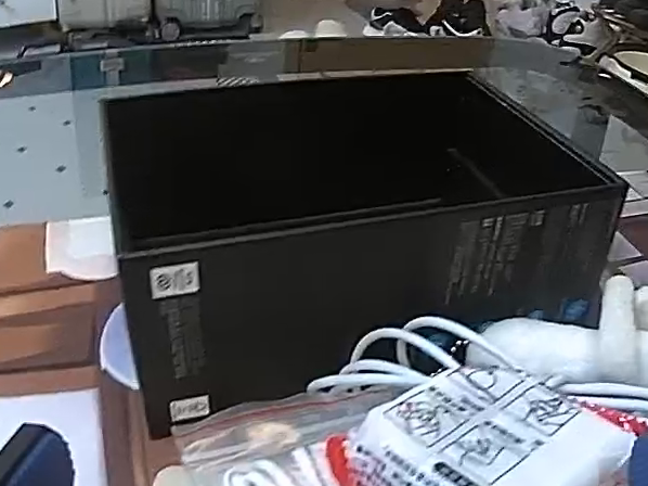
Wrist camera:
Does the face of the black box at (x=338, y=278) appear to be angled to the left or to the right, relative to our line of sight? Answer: to the right
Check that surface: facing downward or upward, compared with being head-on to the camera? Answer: downward
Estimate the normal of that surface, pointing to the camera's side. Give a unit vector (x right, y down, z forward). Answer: x=0.34, y=0.52, z=-0.78
